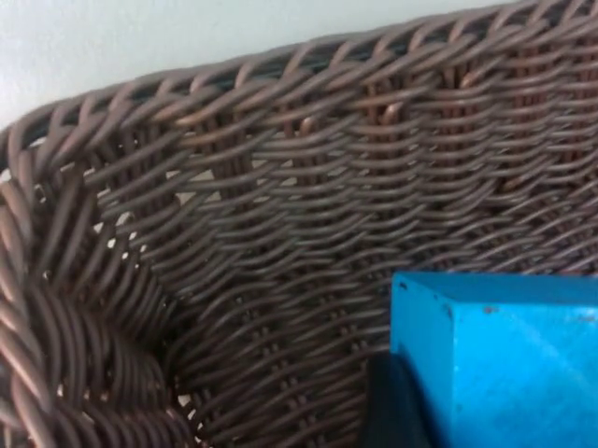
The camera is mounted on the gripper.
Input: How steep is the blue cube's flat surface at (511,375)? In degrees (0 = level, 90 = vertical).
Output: 25°
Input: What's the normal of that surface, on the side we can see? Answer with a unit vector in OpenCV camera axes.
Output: (-0.07, -0.04, -1.00)
